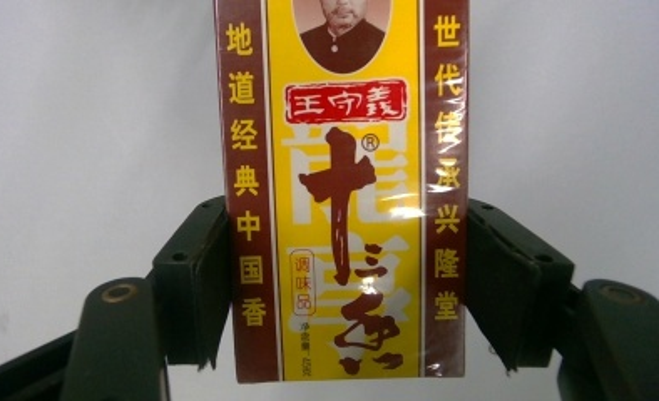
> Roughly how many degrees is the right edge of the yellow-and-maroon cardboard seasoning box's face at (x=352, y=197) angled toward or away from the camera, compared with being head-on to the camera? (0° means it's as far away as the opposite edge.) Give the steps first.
Normal (right, down, forward): x=0.04, y=0.12, z=-0.99
Result: Away from the camera by 6°
